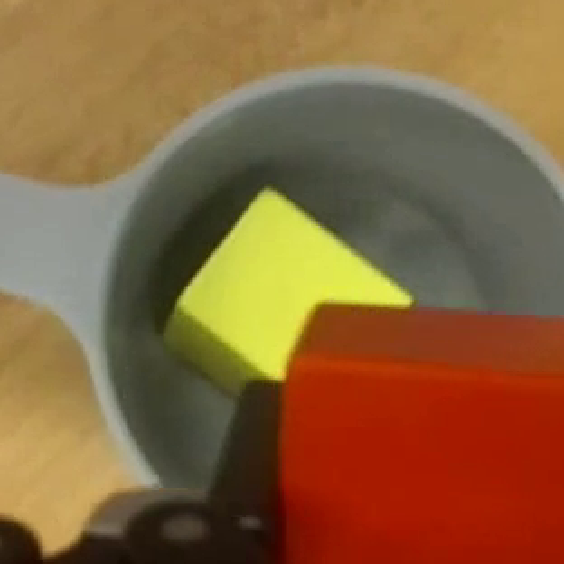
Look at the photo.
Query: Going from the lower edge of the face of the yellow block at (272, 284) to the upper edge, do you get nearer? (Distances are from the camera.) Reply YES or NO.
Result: NO
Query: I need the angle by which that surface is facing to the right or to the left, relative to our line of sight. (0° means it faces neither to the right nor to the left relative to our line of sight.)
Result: 1 degree left
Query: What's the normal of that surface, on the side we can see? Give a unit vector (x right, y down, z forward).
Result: x=0.00, y=-0.15, z=-0.99
